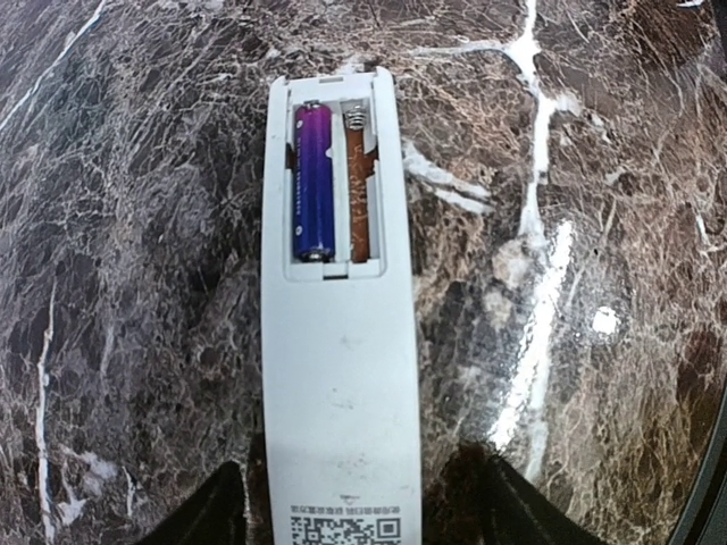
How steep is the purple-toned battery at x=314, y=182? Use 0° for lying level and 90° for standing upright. 1°
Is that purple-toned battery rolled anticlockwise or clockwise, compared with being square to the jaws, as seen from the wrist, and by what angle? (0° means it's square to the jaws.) anticlockwise by 2°
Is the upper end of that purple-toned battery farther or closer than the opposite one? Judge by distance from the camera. farther
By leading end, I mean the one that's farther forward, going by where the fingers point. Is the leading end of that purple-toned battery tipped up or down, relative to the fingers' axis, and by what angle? up by 54°
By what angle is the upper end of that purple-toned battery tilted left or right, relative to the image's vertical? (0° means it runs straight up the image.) 0°
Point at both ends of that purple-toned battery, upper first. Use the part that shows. x=314, y=102 and x=315, y=261
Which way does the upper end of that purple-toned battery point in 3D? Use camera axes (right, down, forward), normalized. (-0.05, -0.98, 0.22)
